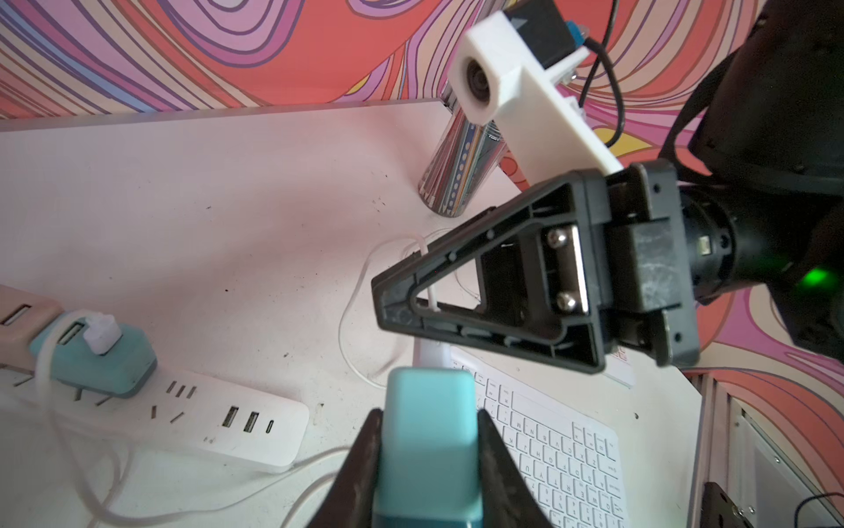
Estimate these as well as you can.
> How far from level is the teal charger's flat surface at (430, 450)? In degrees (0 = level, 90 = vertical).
25°.
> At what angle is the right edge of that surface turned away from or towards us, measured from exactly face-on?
Away from us by 1°.
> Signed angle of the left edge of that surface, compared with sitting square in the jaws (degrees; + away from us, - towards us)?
0
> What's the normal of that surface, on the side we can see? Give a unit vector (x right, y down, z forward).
[-0.01, -0.48, -0.88]
